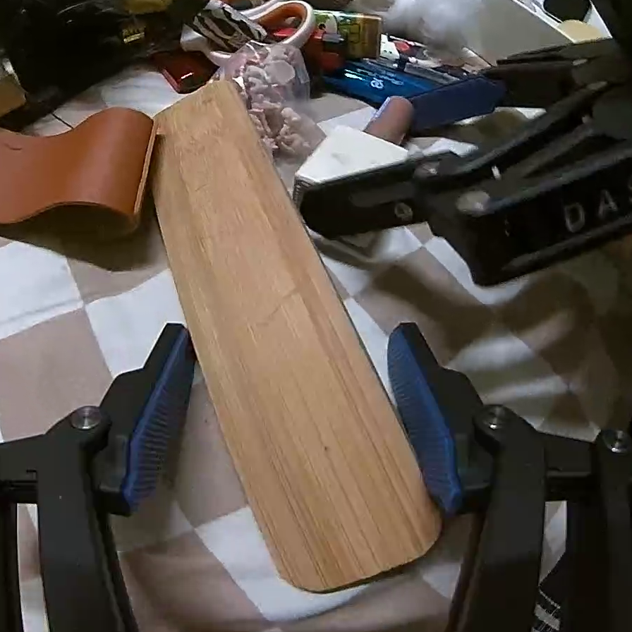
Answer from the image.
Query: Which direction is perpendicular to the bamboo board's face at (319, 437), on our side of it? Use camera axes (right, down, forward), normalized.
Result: (-0.26, -0.29, -0.92)
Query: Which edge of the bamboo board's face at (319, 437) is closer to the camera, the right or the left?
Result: Right.
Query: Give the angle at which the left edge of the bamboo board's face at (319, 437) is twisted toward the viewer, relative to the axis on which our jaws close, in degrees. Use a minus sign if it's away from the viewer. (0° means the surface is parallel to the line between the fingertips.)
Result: -19
